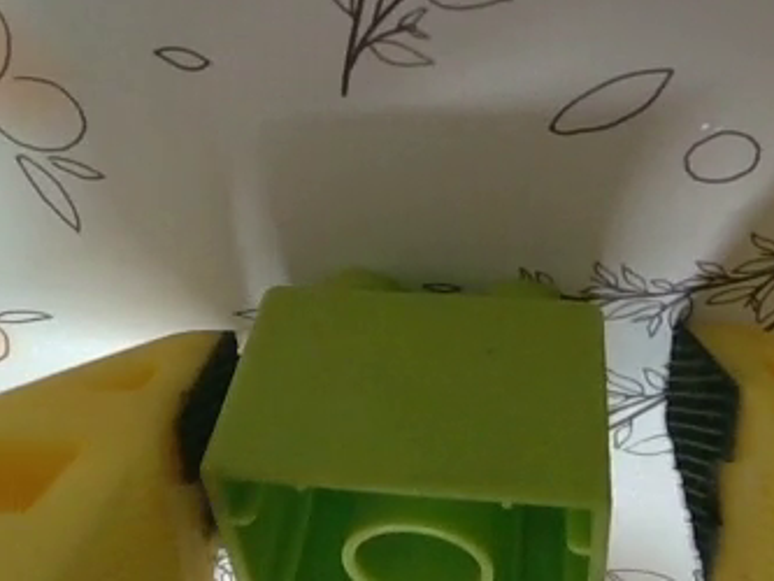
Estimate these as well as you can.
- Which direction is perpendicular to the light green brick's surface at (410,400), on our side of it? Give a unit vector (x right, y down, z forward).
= (-0.09, -0.59, -0.80)
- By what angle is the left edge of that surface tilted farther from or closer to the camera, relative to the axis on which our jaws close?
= 2° farther
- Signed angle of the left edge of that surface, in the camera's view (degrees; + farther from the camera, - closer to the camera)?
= 5
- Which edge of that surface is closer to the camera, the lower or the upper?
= lower
